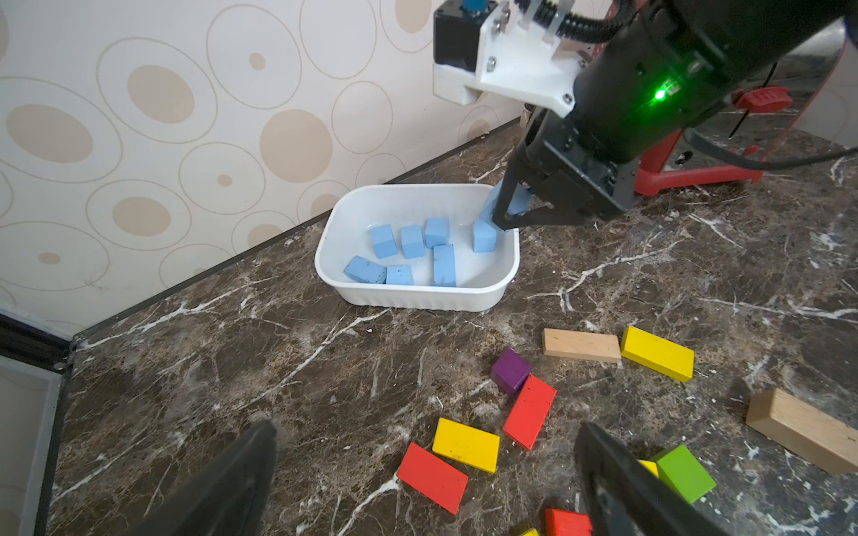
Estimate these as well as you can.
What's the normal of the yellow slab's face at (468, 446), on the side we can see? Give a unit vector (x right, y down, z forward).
(-0.10, -0.59, -0.80)

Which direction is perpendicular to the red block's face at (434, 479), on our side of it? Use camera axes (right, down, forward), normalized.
(-0.10, -0.59, -0.80)

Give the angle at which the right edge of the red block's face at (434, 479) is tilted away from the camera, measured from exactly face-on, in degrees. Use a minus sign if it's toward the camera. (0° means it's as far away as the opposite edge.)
-5

